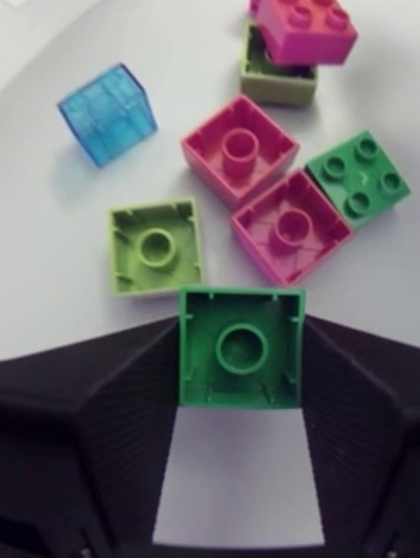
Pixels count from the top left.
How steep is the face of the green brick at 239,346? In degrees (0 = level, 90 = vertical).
5 degrees

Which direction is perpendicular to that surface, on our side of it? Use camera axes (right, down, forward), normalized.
(-0.06, -0.03, -1.00)

